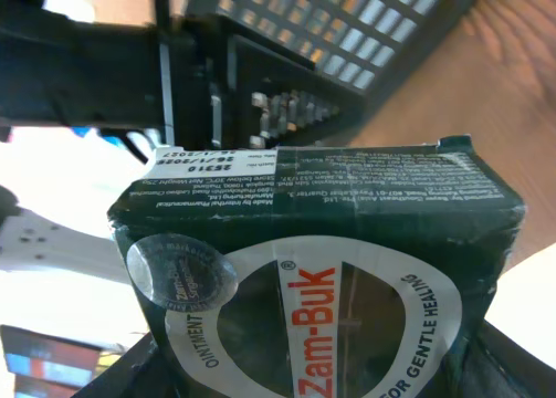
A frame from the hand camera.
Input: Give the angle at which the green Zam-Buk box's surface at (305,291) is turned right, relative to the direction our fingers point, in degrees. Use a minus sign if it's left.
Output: 0
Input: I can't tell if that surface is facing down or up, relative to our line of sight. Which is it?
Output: down
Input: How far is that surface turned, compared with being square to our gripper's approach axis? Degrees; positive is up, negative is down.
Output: -4
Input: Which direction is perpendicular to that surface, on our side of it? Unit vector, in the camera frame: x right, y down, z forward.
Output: (-0.06, 0.48, -0.88)
